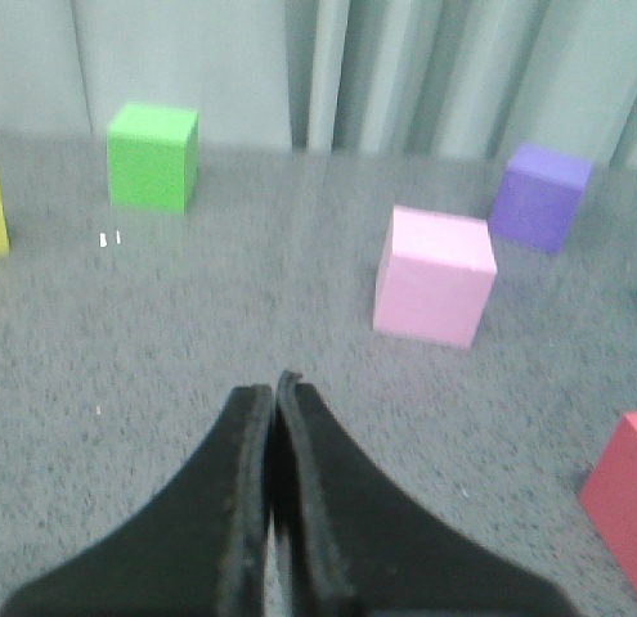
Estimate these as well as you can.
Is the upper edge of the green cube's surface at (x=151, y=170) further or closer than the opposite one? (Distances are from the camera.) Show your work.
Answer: Normal (right, down, forward): x=-0.01, y=0.61, z=-0.79
Result: closer
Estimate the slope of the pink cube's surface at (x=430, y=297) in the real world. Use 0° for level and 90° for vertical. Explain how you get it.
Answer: Normal (right, down, forward): x=-0.15, y=0.58, z=-0.80
Up: x=0.14, y=-0.79, z=-0.59
Result: 90°
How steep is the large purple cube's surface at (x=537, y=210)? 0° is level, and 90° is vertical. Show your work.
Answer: Normal (right, down, forward): x=-0.45, y=0.48, z=-0.75
Up: x=0.14, y=-0.79, z=-0.59
Result: 90°
